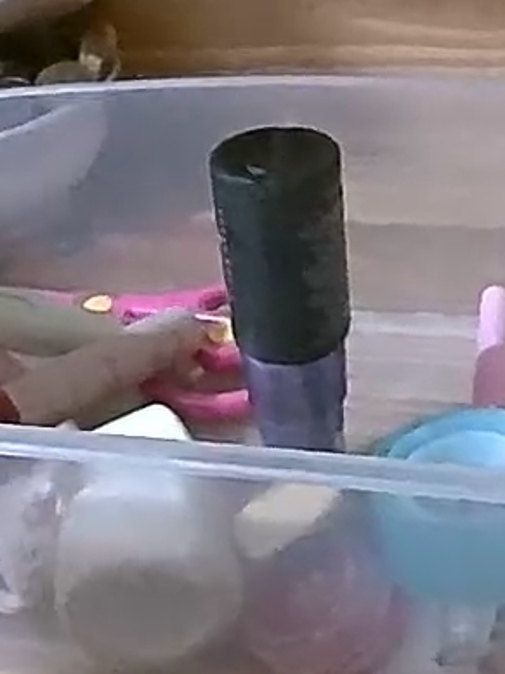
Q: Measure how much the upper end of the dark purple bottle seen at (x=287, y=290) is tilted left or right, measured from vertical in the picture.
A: left by 6°
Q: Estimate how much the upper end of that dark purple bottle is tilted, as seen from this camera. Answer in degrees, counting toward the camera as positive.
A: 33
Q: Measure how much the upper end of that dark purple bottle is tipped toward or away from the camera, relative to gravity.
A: toward the camera by 1°
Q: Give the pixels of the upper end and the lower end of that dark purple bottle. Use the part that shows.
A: (x=269, y=126) and (x=303, y=455)
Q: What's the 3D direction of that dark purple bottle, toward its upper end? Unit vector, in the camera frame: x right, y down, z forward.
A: (-0.10, -0.82, -0.57)
